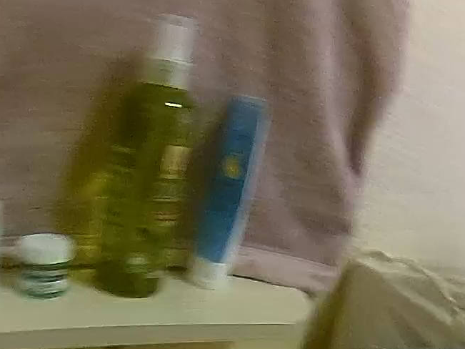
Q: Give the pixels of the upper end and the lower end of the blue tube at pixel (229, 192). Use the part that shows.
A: (252, 97) and (207, 287)
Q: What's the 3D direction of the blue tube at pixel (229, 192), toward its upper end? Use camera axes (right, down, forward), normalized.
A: [0.23, -0.97, -0.03]
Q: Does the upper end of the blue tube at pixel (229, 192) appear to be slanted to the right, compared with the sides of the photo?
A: yes
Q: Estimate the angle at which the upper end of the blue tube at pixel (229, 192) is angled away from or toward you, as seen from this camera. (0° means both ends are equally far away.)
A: 4° toward
